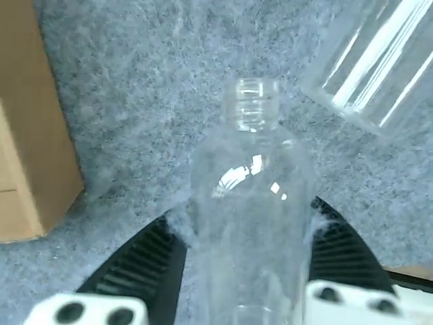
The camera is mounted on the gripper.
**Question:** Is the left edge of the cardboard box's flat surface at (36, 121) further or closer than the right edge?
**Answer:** Closer

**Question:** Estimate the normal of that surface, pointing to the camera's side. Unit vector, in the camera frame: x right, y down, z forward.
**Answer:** [1.00, -0.07, -0.05]

